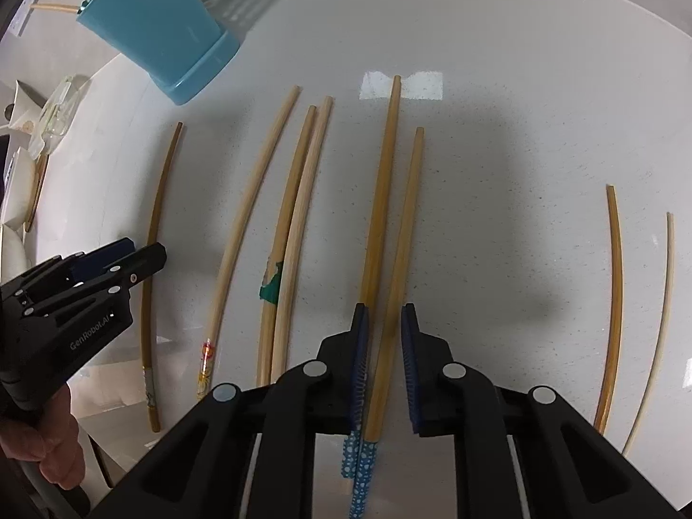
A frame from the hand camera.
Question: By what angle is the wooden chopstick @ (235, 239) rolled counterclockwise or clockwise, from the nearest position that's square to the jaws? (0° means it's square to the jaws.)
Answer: CW by 17°

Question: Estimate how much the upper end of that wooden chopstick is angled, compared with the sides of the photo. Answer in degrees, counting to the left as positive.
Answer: -17

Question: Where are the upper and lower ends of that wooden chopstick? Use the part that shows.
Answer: (298, 86) and (203, 400)

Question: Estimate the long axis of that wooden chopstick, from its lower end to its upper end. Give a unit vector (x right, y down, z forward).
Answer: (0.28, -0.96, 0.04)

